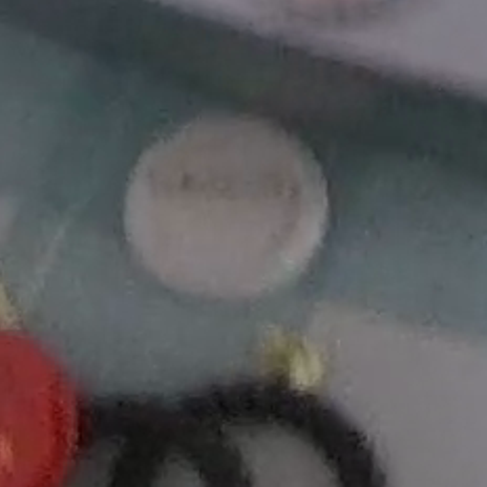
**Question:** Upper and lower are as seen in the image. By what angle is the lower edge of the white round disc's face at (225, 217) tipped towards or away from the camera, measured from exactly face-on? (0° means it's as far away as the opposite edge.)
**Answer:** 14 degrees towards the camera.

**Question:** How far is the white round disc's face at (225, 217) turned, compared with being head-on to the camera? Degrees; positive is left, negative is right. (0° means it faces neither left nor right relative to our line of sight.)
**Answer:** 18

